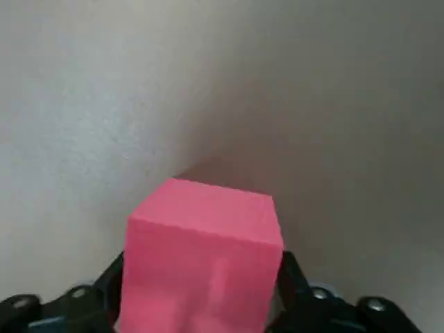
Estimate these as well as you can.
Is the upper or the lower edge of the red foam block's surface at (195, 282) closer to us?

The upper edge.

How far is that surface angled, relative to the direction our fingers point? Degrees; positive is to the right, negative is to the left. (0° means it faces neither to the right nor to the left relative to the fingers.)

-4

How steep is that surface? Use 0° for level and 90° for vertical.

4 degrees.

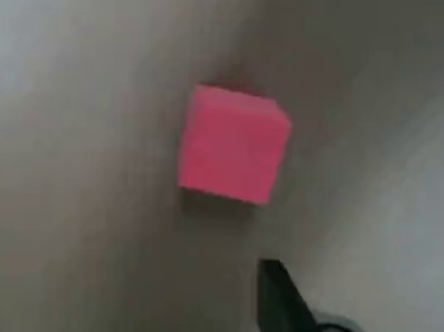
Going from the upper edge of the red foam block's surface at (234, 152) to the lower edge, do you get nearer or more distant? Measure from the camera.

More distant.

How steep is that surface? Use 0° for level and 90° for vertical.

3 degrees.

